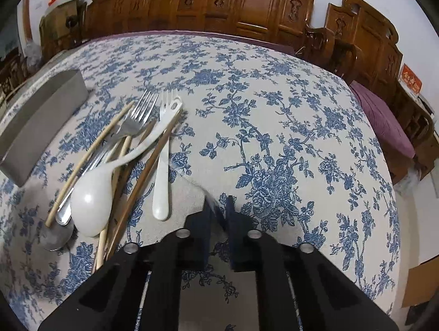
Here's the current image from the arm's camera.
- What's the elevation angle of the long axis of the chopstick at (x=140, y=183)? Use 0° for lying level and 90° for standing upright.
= 4 degrees
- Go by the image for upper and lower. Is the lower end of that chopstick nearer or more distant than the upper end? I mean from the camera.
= nearer
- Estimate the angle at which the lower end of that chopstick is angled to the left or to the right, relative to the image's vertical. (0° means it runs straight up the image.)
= left by 26 degrees
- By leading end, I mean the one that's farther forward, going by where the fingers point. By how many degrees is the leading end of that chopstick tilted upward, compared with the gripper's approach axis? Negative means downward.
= 42
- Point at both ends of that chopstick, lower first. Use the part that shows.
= (x=108, y=259) and (x=181, y=110)
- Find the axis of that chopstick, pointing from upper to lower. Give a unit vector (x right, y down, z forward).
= (-0.27, 0.83, -0.49)
